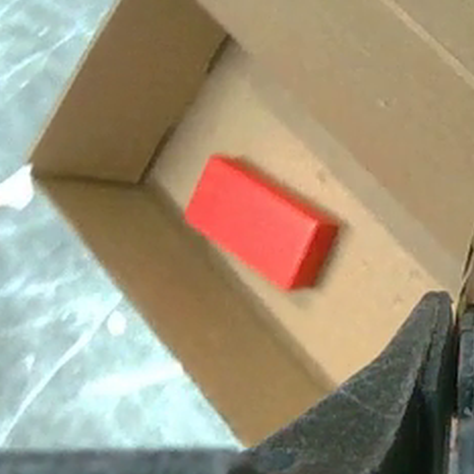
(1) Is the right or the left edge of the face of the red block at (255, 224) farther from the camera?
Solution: Left.
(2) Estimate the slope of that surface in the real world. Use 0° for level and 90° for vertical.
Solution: 10 deg.
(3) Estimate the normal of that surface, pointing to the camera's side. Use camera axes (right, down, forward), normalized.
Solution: [-0.64, 0.04, -0.77]
